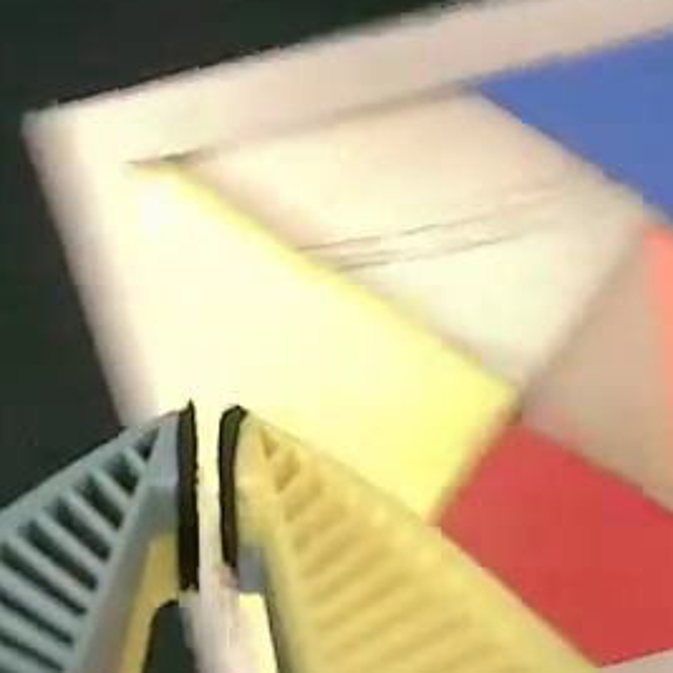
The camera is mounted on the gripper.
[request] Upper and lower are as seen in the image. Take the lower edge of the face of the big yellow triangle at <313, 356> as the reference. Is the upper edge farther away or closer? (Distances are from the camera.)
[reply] Closer.
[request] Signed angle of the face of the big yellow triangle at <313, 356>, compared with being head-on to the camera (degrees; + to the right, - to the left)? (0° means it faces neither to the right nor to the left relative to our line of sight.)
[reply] 4
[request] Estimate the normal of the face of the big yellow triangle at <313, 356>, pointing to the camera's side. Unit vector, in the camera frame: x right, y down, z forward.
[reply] (0.09, 0.33, -0.94)
